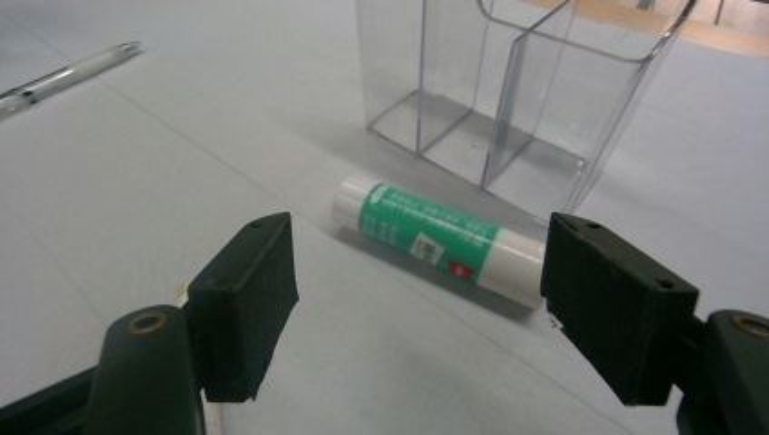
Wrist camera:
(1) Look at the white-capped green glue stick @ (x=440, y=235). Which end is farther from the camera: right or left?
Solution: Left
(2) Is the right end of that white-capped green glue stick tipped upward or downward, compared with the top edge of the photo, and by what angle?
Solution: 22° down
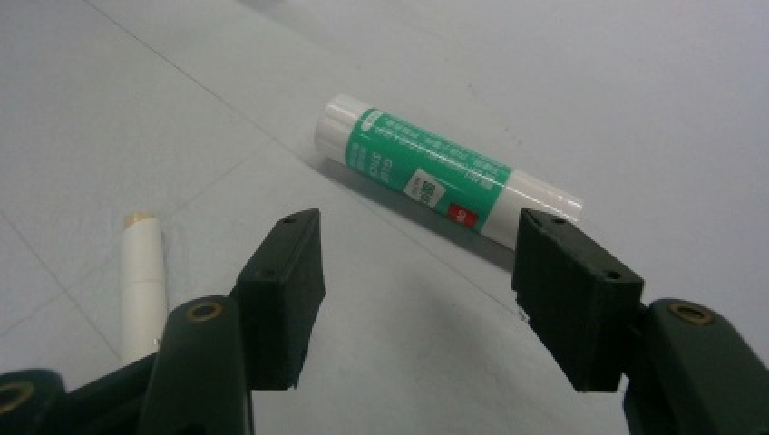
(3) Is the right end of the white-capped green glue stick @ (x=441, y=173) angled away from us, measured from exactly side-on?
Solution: No
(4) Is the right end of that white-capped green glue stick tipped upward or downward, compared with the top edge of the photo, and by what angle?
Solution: 24° down
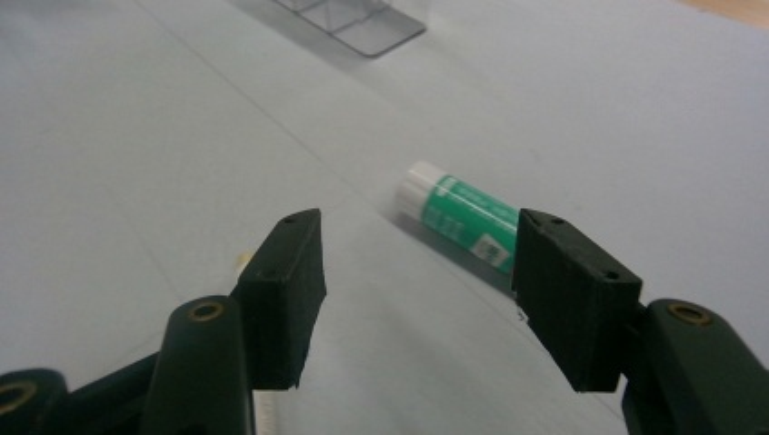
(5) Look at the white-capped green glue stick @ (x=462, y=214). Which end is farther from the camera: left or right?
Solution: Left
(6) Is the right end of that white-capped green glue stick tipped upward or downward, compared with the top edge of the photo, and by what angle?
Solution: 29° down
